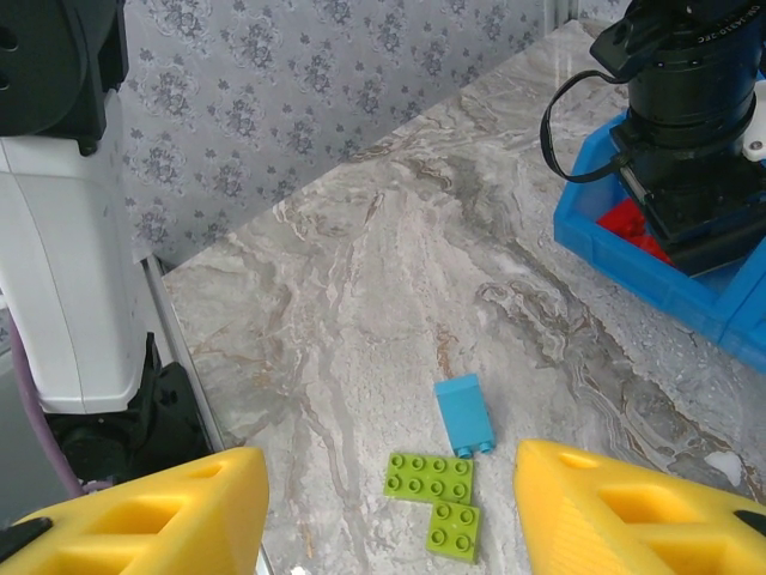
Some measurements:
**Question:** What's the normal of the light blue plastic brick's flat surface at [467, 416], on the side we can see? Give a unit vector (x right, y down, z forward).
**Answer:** (-0.14, 0.14, -0.98)

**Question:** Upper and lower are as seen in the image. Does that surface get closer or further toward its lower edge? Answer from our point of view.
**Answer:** Further

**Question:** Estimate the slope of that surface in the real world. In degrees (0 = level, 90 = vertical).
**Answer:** 47°

